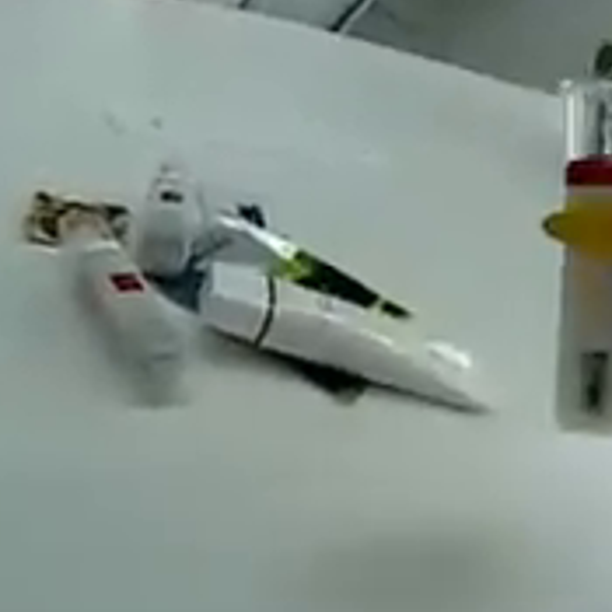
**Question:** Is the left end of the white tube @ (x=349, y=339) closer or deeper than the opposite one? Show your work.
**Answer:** Ends: left (x=204, y=288); right (x=494, y=389)
Axis, right to left (right, down, forward): x=-0.89, y=-0.32, z=-0.31
Result: closer

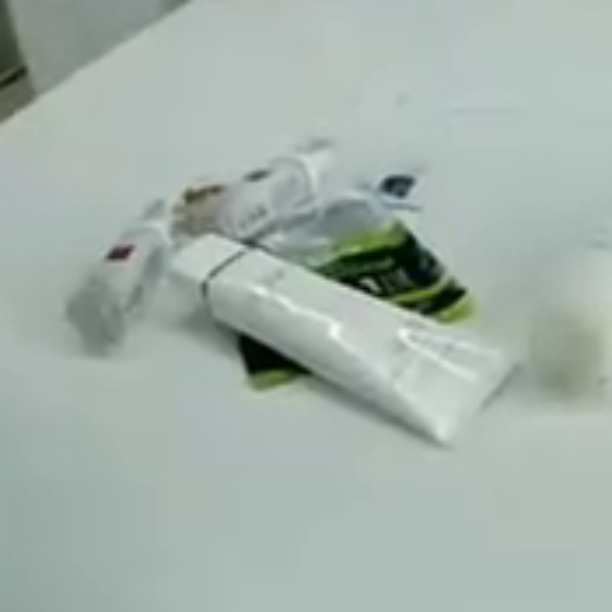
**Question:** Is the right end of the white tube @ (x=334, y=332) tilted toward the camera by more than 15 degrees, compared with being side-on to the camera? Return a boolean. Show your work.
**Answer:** Ends: right (x=493, y=405); left (x=177, y=255)
Axis, left to right (right, down, forward): x=0.78, y=0.37, z=-0.50
Result: true

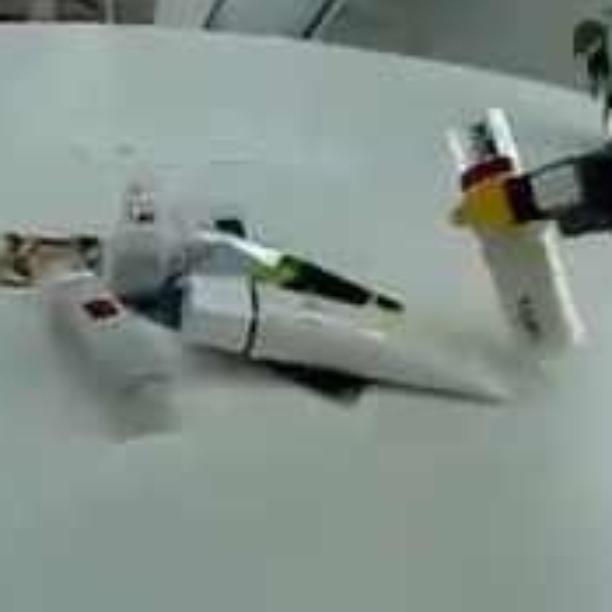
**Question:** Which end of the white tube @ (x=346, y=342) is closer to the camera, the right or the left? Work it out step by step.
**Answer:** Ends: right (x=508, y=384); left (x=183, y=302)
Axis, left to right (right, down, forward): x=0.93, y=0.24, z=0.27
Result: the left end

